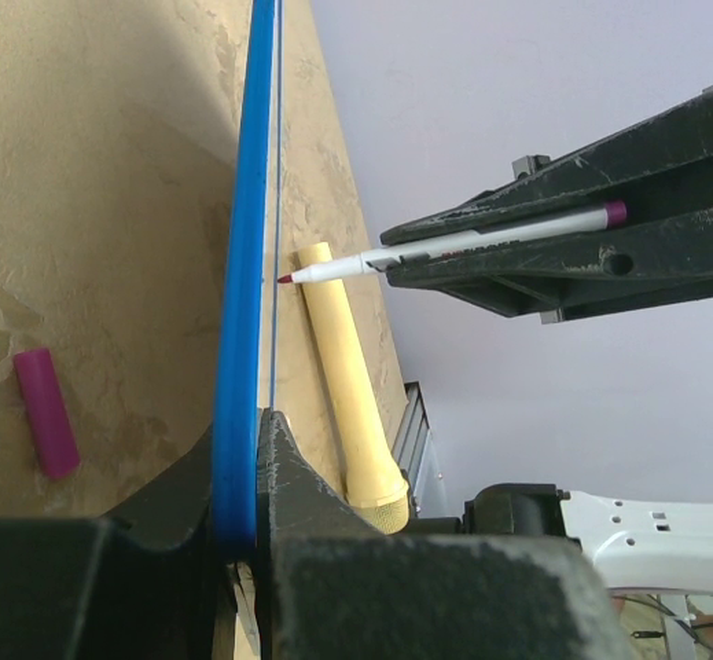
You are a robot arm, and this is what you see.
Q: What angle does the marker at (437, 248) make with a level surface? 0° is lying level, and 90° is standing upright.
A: 77°
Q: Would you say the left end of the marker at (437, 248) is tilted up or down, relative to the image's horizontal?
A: down
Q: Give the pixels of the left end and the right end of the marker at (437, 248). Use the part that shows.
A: (278, 280) and (626, 210)
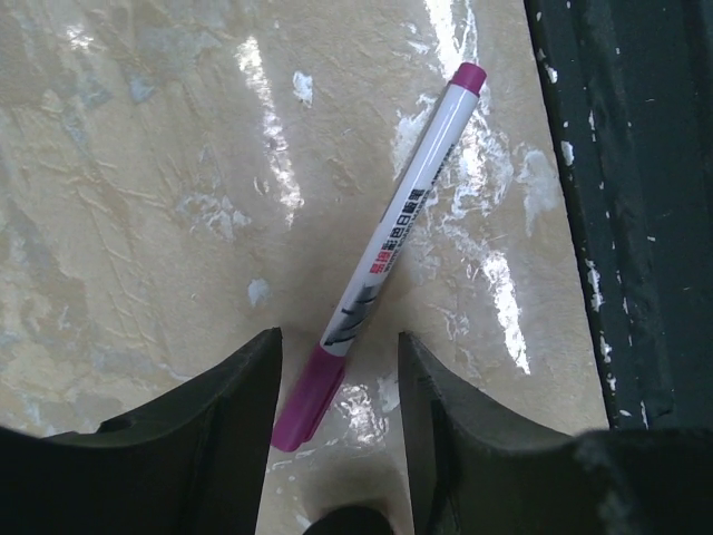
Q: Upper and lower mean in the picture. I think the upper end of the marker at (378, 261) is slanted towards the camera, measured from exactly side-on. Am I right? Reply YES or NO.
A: YES
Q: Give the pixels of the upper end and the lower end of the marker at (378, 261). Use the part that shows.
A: (476, 65) and (283, 450)
